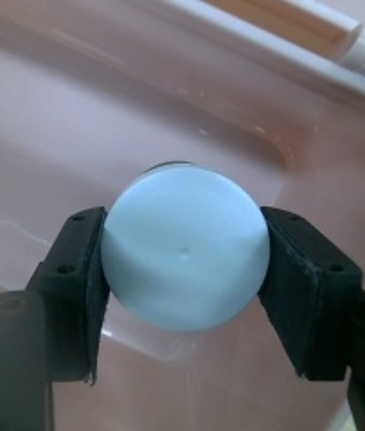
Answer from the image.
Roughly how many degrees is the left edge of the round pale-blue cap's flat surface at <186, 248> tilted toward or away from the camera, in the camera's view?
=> Toward the camera by 4 degrees
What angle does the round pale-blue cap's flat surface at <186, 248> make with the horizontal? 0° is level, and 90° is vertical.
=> 10 degrees
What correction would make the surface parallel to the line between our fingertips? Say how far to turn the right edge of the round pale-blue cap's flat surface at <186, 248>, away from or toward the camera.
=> Turn it away from the camera by 2 degrees
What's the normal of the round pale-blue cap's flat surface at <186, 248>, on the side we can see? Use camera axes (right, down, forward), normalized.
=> x=0.05, y=0.02, z=-1.00
